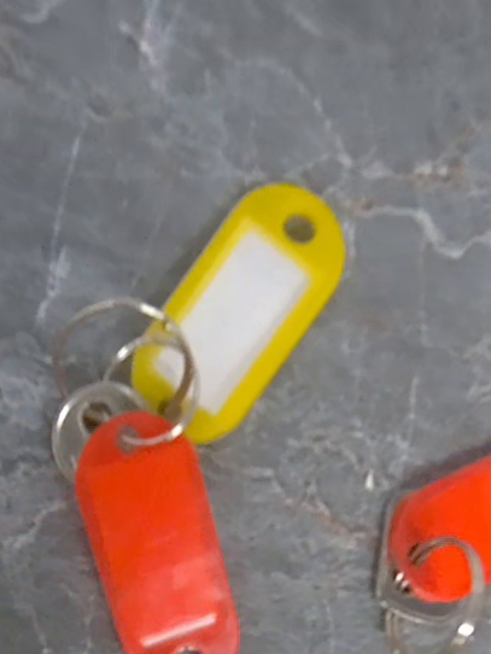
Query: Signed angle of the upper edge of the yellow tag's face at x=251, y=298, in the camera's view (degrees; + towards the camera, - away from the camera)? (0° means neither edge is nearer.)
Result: -29
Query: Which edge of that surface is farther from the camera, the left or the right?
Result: right
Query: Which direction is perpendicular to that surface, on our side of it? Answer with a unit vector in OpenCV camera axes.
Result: x=0.20, y=-0.45, z=-0.87
